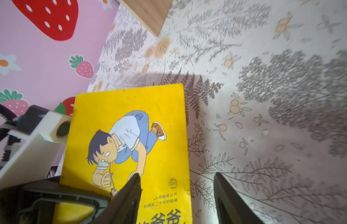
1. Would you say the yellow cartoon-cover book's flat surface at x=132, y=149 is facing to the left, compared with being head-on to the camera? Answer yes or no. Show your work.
Normal (right, down, forward): (-0.10, -0.25, -0.96)
Result: yes
